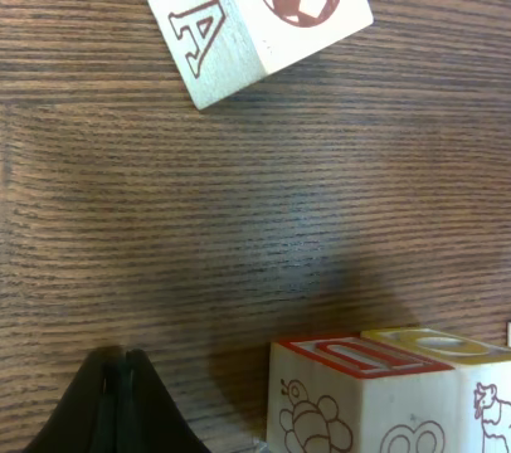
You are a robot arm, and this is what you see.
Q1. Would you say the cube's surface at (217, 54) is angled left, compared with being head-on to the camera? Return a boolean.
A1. true

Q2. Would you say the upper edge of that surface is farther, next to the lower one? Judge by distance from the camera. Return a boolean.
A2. false

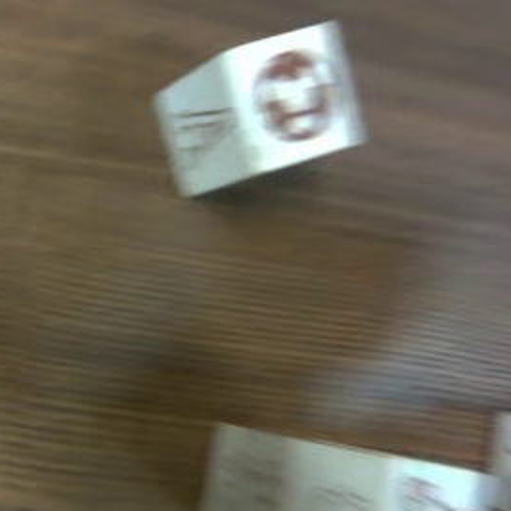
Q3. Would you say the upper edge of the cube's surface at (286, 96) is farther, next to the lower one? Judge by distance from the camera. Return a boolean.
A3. true

